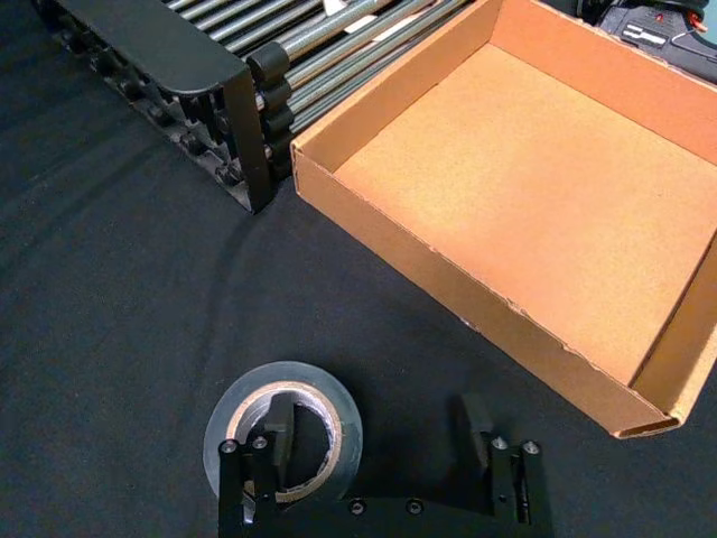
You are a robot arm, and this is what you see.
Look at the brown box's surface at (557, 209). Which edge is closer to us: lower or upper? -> The lower edge
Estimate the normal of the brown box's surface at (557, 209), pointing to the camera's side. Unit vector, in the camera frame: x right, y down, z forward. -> [0.04, -0.48, -0.87]
